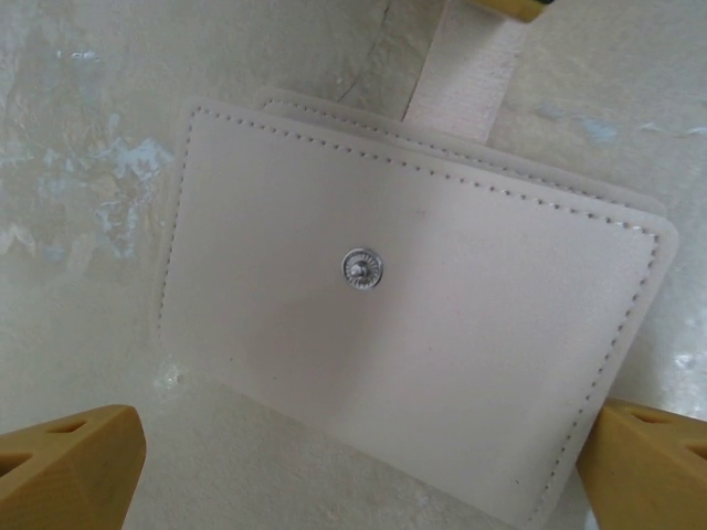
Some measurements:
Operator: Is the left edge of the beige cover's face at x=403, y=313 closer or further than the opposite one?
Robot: further
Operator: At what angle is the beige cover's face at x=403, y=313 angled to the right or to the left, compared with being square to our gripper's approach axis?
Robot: left by 18 deg
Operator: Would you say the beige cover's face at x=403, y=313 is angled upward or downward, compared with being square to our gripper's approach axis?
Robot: up
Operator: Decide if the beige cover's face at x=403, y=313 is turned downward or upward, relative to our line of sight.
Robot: down
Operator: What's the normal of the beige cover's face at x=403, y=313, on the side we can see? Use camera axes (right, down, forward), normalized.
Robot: [-0.30, 0.18, -0.94]
